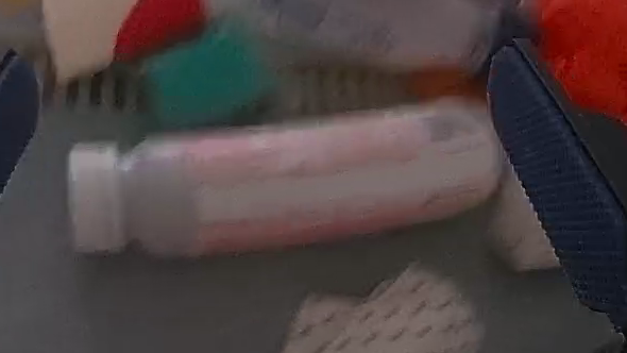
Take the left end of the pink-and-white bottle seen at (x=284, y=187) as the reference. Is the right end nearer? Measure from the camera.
No.
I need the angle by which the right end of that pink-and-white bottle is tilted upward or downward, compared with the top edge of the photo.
8° up.
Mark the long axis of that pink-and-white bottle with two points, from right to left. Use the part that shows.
(x=499, y=144) and (x=67, y=207)
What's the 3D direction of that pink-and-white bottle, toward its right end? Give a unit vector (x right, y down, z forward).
x=0.94, y=-0.15, z=0.32
